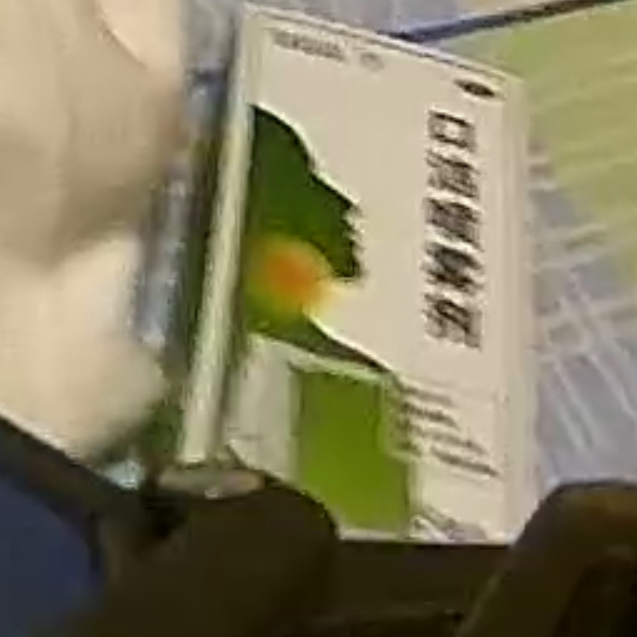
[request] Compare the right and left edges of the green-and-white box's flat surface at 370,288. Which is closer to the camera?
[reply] Left.
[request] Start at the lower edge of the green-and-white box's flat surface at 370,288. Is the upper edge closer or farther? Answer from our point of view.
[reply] Farther.
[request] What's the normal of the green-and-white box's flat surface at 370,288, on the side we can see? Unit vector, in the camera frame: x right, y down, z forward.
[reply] x=0.33, y=-0.62, z=-0.71
